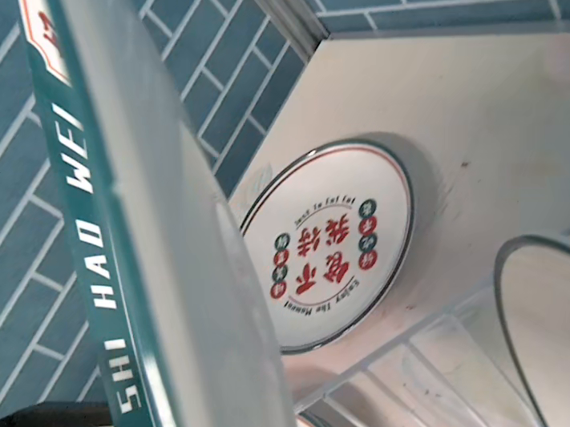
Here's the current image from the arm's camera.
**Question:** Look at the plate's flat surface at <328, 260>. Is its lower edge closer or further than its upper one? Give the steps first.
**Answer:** Normal (right, down, forward): x=-0.59, y=-0.48, z=-0.65
Result: closer

